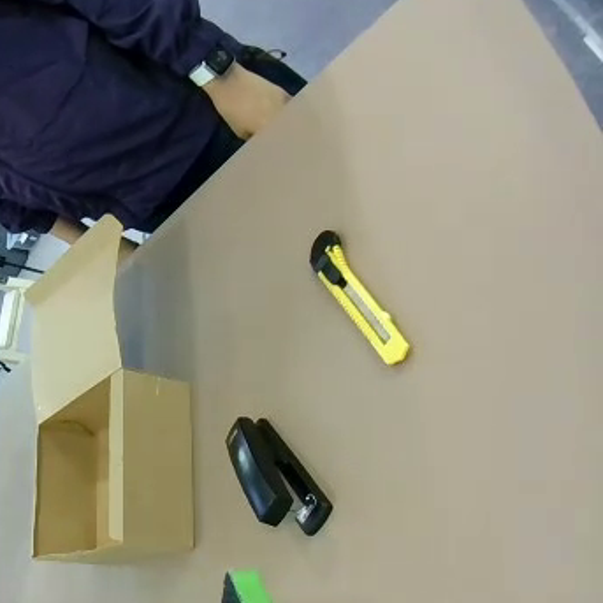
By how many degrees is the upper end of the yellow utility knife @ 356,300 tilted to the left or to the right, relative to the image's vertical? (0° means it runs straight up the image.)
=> Left by 37 degrees
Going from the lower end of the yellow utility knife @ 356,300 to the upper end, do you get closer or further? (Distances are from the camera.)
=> Further
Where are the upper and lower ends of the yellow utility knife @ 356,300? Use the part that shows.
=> 310,242 and 400,361
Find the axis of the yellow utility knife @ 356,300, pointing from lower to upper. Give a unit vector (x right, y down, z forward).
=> x=-0.44, y=-0.63, z=0.64
